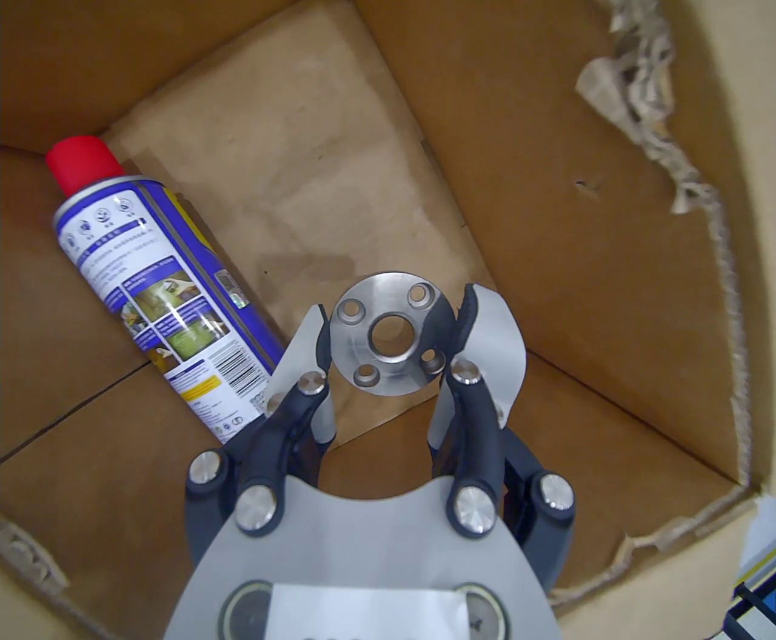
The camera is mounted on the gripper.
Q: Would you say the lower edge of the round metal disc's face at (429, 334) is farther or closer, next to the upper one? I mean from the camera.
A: Farther.
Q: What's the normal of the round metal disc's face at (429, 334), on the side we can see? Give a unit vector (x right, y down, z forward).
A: [0.06, 0.24, -0.97]
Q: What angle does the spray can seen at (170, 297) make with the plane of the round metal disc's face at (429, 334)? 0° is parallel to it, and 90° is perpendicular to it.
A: 0 deg.
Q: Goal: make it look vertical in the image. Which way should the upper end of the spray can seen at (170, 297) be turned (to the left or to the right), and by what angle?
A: Turn it right by 34 deg.
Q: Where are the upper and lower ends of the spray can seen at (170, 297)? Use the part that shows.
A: (69, 138) and (258, 417)
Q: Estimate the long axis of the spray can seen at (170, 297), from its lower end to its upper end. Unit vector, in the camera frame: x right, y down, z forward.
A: [-0.49, -0.84, -0.24]
